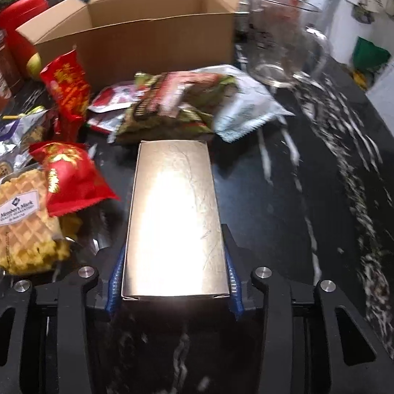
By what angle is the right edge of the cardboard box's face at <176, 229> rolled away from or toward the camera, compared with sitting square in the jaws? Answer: Toward by 3°.
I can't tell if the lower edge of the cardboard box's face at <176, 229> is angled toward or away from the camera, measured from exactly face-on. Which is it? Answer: Toward.
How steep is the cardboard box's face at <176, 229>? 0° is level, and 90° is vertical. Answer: 6°.
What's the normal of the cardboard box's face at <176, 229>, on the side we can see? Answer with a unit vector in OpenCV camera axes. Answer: (0.03, -0.58, -0.82)
